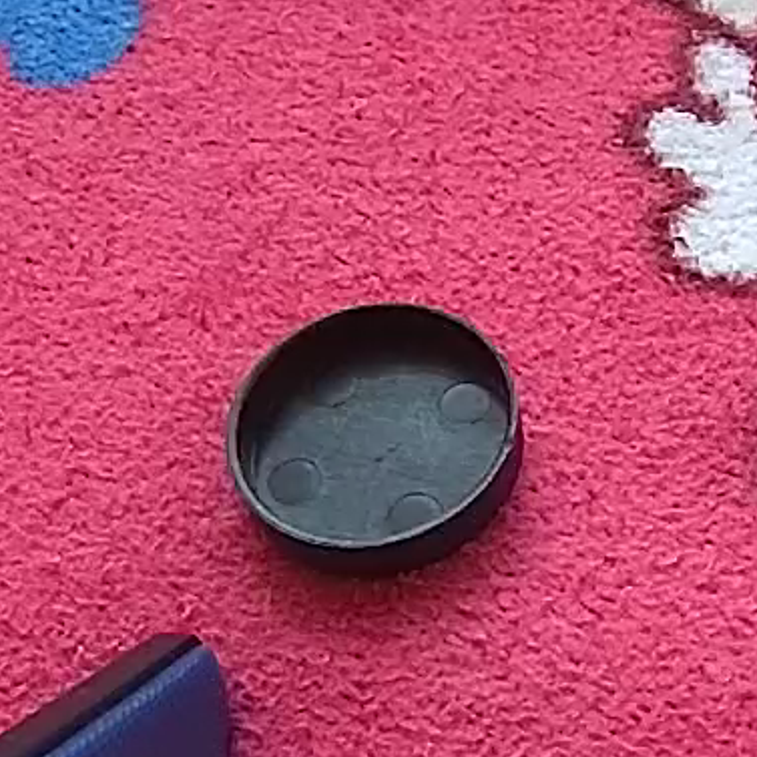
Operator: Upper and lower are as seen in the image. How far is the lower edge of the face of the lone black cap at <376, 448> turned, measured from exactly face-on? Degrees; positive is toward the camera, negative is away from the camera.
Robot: 33
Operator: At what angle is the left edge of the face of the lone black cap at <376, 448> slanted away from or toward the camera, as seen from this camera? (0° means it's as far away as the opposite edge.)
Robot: Away by 13 degrees.
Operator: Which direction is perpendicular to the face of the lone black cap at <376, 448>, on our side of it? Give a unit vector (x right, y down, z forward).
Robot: x=-0.19, y=-0.57, z=-0.80
